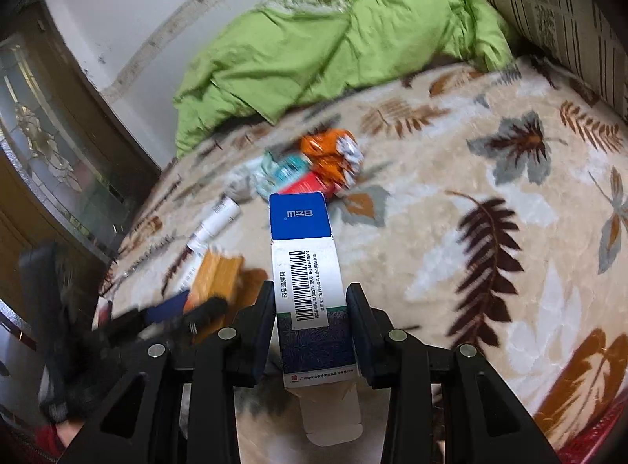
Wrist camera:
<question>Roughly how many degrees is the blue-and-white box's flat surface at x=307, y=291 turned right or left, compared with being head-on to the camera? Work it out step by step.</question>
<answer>Normal (right, down, forward): x=0.07, y=-0.51, z=-0.86
Result: 3 deg right</answer>
